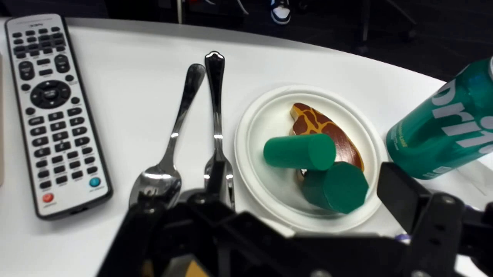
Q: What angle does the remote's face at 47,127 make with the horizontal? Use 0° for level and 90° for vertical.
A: 0°
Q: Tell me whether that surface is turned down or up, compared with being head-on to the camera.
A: up
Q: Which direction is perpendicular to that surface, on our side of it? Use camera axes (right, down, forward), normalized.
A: (0.17, -0.47, -0.87)
